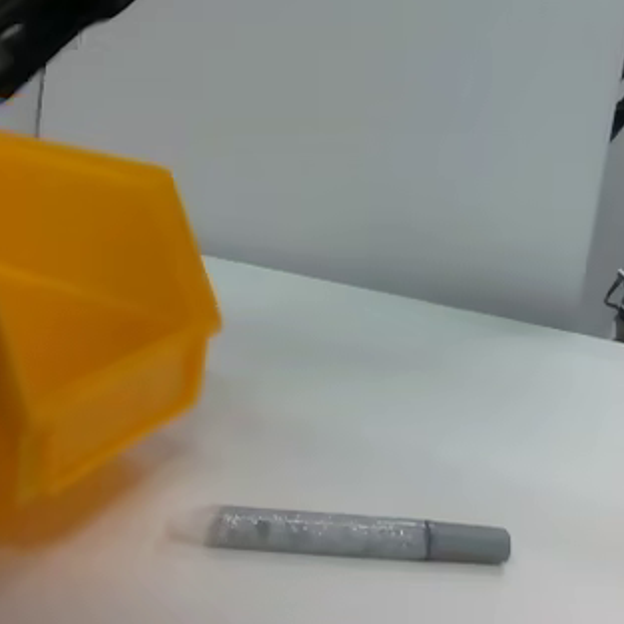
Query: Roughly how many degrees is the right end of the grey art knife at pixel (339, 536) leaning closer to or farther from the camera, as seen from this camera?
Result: farther by 12°
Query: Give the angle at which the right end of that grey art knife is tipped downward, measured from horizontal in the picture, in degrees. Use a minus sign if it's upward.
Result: 4
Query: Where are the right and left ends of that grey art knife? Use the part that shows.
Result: (511, 548) and (174, 524)
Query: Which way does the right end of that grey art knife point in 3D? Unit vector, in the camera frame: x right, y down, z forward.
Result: (0.98, 0.08, 0.18)
